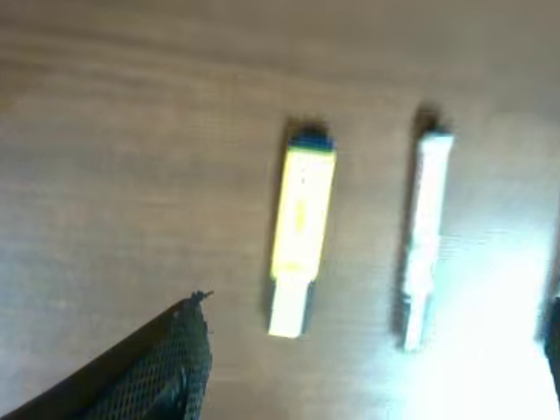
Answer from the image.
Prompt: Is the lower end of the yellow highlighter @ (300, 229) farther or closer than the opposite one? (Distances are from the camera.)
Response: Farther.

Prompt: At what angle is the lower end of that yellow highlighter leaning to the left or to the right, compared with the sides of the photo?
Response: 7 degrees to the left.

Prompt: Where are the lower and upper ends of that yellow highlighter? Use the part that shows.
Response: (286, 337) and (313, 130)

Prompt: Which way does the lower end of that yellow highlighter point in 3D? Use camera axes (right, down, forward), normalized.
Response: (-0.10, 0.94, 0.32)

